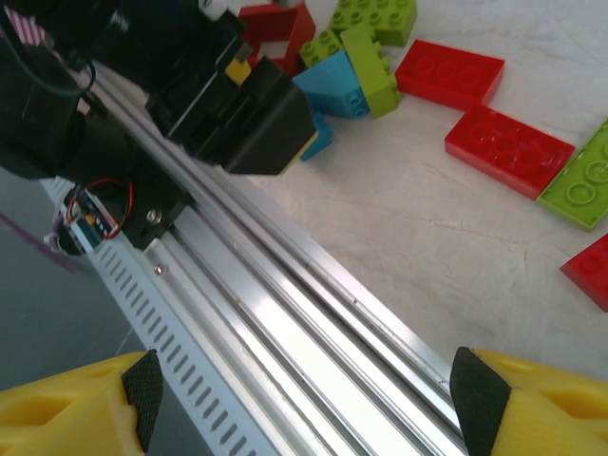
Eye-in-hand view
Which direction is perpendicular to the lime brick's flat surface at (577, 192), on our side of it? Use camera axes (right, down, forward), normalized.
(-0.38, -0.29, -0.88)

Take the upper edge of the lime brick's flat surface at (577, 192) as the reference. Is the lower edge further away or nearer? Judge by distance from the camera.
nearer

